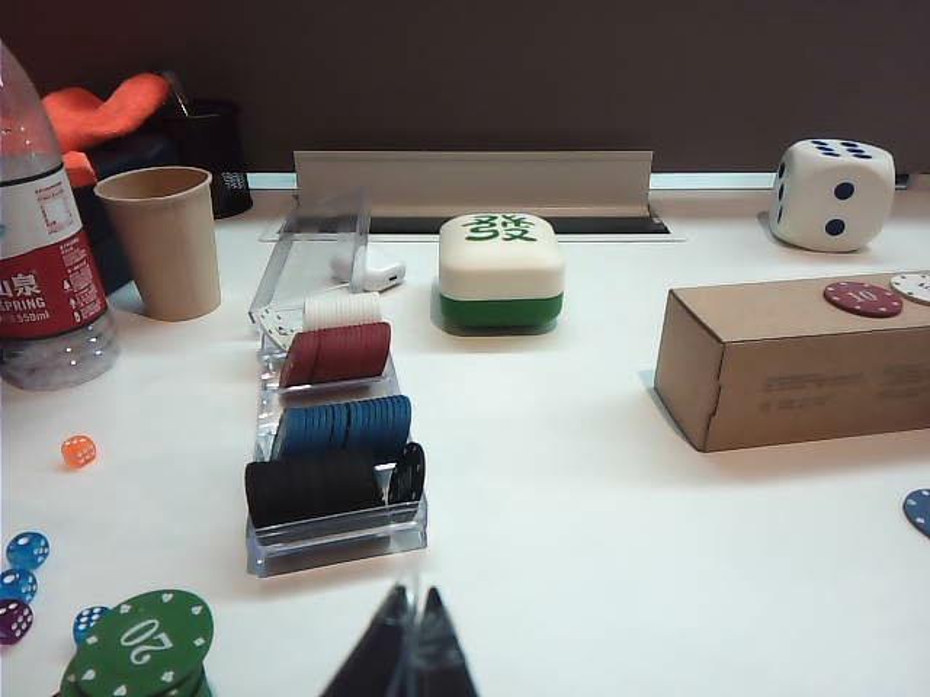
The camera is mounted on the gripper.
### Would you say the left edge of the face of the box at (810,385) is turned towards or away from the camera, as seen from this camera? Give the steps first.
Normal (right, down, forward): [0.14, 0.47, -0.87]
Result: towards

